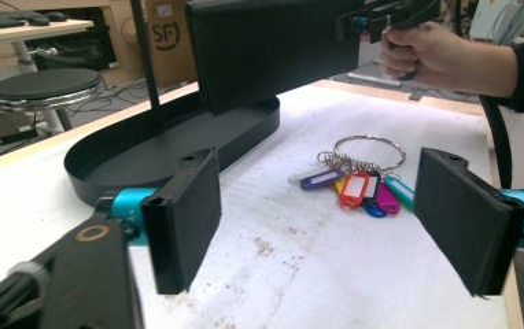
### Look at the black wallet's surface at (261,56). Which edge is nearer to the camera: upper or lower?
The upper edge

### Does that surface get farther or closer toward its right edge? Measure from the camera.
Farther

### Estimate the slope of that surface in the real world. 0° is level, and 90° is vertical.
90 deg

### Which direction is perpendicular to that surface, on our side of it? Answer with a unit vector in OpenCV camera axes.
[0.50, 0.45, -0.74]

